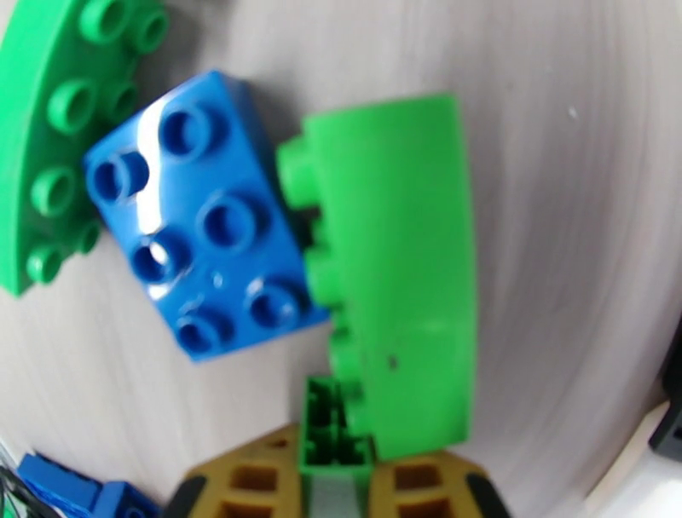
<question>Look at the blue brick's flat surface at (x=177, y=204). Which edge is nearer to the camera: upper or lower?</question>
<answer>The upper edge.</answer>
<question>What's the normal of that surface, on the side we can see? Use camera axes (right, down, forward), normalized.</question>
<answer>(0.03, 0.37, -0.93)</answer>
